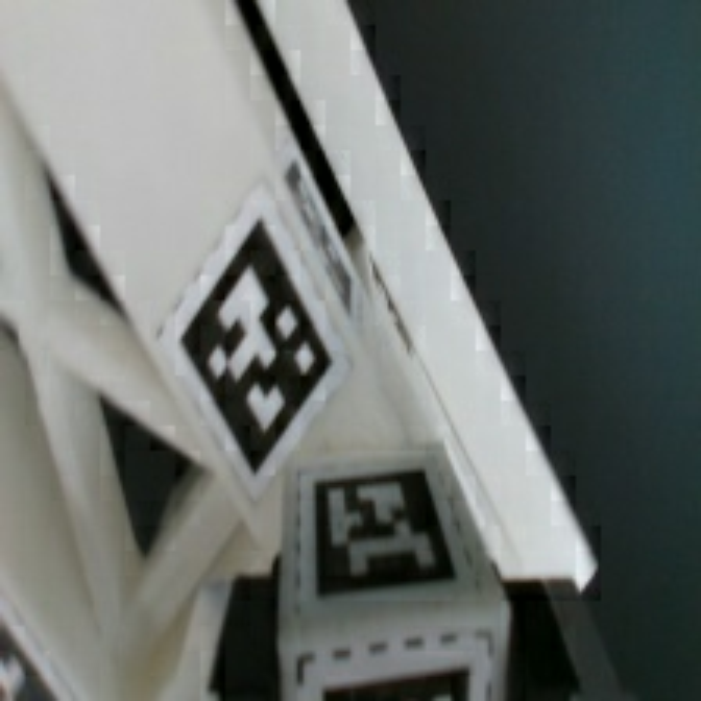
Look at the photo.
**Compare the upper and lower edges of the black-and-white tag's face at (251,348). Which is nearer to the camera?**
Upper

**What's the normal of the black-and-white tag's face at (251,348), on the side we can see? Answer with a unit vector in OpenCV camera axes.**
[0.04, 0.29, -0.96]

